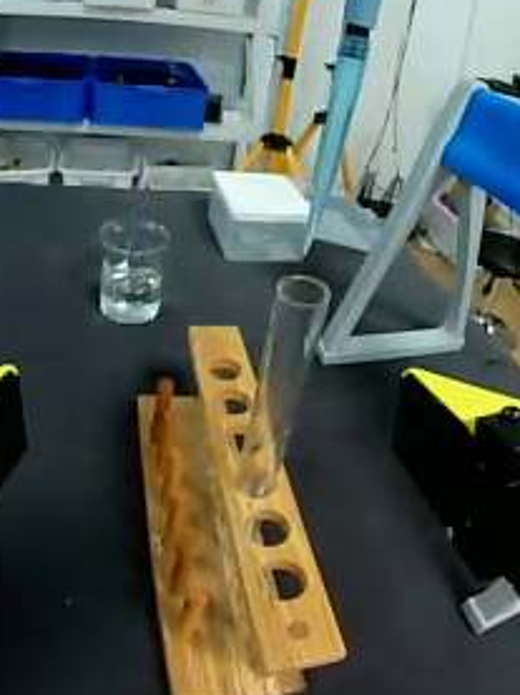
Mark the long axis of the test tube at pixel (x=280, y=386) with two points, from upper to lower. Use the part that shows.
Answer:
(x=306, y=276) and (x=251, y=495)
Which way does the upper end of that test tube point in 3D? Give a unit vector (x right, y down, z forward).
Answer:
[0.14, -0.73, -0.67]
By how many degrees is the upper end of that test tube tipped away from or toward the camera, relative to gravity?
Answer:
Toward the camera by 4 deg.
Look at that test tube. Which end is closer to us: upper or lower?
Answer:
The upper end.
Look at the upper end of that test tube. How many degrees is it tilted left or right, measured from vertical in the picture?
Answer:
Right by 14 deg.
